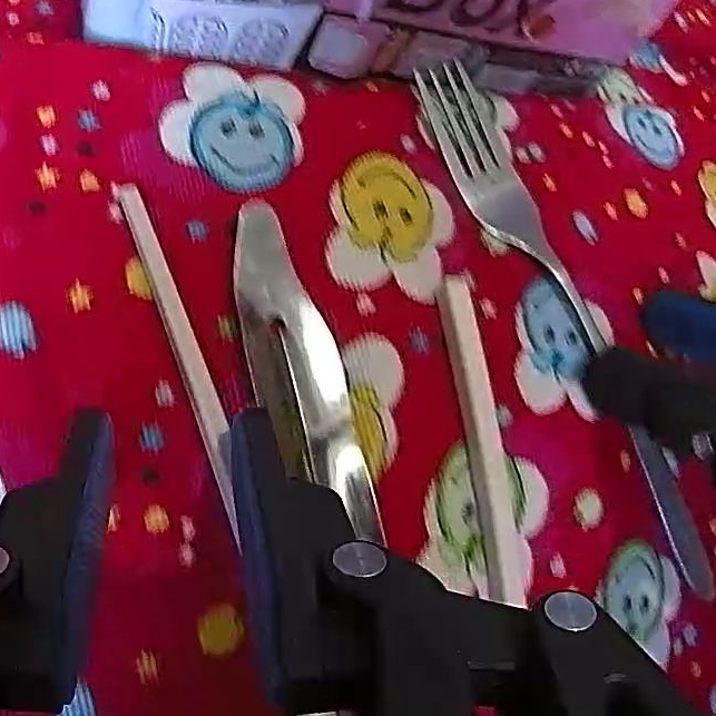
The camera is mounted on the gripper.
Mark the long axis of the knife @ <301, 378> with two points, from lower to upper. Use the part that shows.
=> <366, 549> and <233, 207>
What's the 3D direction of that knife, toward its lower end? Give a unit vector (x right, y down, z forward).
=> [0.38, 0.91, -0.14]
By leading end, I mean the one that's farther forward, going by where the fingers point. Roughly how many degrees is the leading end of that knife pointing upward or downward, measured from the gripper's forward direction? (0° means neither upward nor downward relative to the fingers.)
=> Up by 51 degrees.
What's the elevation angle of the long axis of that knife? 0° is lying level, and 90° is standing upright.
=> 0 degrees.
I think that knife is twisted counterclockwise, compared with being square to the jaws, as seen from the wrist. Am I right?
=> Yes.
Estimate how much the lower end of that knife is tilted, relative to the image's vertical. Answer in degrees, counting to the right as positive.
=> 21
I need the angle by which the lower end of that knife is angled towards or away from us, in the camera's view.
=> Towards by 9 degrees.
